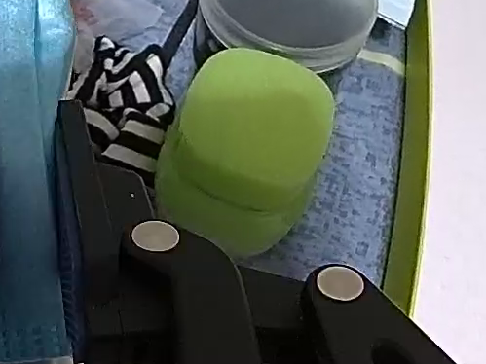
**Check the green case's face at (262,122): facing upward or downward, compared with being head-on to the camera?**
Upward.

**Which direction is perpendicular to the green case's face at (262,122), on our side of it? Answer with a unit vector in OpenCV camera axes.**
[0.18, -0.43, -0.88]

